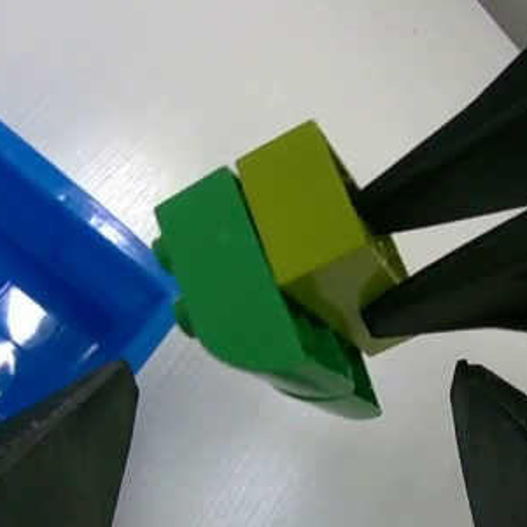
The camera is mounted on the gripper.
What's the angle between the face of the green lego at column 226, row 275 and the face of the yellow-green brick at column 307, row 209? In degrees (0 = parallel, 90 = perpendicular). 2°
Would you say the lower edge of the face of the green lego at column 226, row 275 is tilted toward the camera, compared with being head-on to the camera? yes
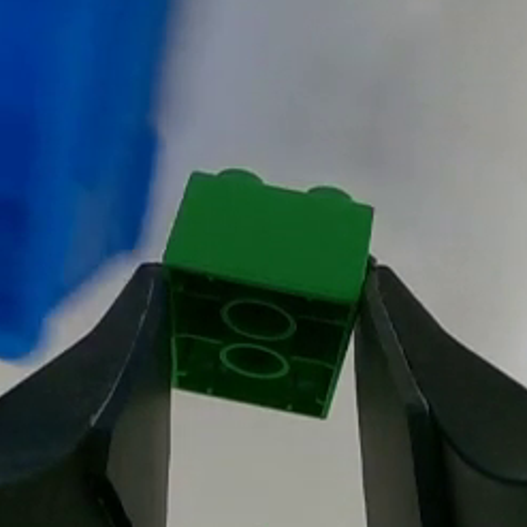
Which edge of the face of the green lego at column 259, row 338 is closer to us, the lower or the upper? the upper edge
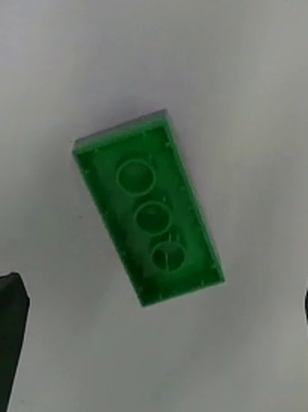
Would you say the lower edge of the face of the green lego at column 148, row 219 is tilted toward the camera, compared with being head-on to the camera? no
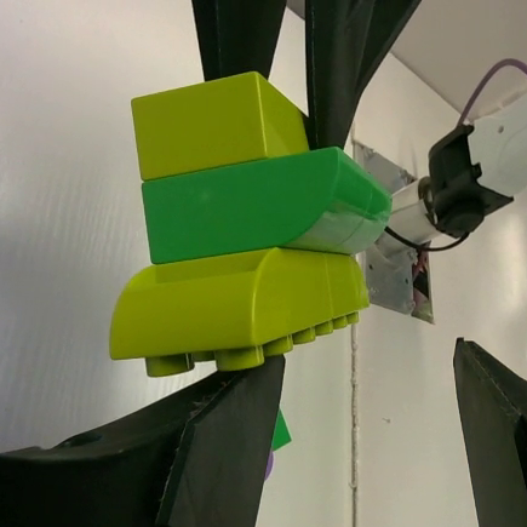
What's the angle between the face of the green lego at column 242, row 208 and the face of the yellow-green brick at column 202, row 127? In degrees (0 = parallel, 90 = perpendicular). 1°
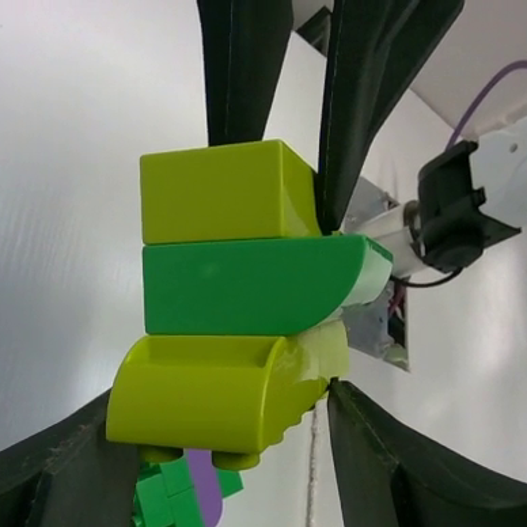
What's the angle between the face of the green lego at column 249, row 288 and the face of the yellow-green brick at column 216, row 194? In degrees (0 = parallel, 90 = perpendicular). 1°
